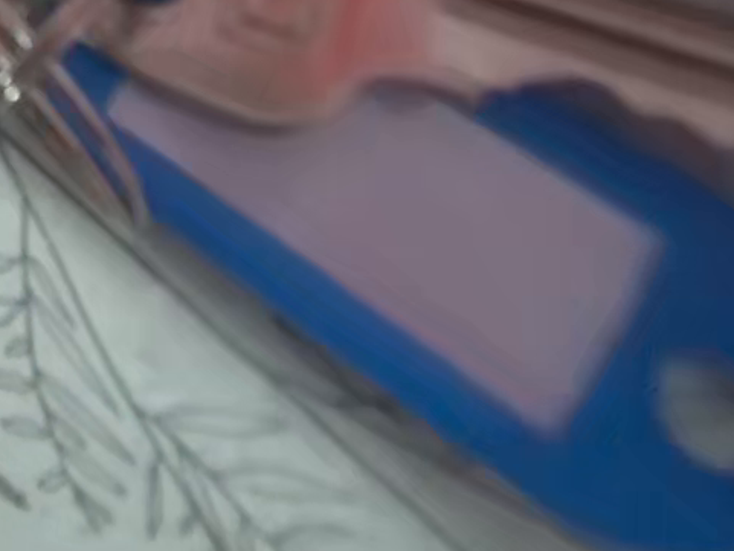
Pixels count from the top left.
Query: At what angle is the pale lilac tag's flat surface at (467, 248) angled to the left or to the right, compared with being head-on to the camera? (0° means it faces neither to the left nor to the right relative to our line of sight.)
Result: 6° left
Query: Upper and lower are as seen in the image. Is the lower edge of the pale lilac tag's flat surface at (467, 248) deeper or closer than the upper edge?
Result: deeper
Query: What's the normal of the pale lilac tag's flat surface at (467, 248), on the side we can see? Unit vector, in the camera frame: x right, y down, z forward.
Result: [-0.16, 0.42, -0.89]
